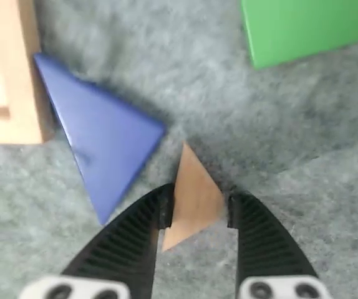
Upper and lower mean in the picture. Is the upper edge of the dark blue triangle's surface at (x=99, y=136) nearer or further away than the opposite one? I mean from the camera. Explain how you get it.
Normal (right, down, forward): x=-0.04, y=0.37, z=-0.93
Result: nearer

